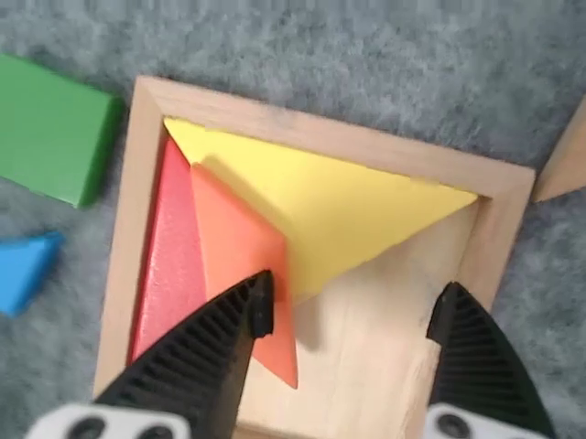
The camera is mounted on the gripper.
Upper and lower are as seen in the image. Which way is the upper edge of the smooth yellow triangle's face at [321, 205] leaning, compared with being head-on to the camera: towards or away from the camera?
towards the camera
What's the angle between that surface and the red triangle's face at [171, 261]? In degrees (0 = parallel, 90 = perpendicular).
3 degrees
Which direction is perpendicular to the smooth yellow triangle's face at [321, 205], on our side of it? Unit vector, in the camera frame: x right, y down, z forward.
x=-0.04, y=0.25, z=-0.97
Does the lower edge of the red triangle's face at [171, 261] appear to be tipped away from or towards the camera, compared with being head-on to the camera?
away from the camera
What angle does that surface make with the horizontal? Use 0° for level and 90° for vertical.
2 degrees
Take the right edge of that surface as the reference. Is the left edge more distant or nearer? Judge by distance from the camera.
more distant
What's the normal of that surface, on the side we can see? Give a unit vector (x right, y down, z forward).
x=-0.09, y=0.23, z=-0.97
